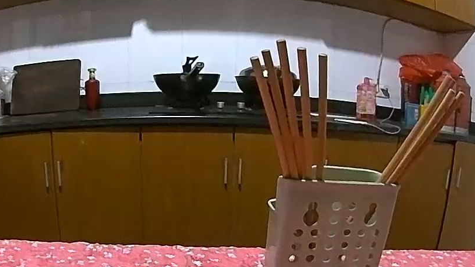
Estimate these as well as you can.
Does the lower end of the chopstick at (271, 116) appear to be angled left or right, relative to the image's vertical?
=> right
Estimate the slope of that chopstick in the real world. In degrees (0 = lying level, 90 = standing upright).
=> 61 degrees
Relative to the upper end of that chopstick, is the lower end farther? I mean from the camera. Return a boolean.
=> true
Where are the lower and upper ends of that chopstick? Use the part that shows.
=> (287, 177) and (253, 56)
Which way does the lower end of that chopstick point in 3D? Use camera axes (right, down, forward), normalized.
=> (0.28, 0.85, 0.44)
